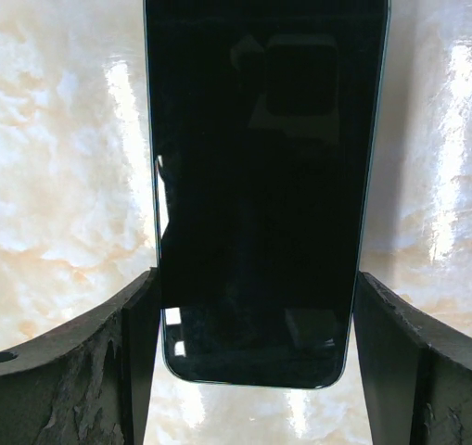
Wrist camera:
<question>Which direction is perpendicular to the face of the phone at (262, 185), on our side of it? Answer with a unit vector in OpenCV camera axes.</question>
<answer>x=-0.13, y=0.32, z=-0.94</answer>
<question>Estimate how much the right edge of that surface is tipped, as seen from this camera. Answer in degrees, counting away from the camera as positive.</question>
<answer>-4</answer>
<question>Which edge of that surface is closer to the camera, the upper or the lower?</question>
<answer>Upper.</answer>
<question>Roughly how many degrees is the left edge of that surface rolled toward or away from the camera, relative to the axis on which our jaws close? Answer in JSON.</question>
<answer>{"direction": "away", "degrees": 3}</answer>
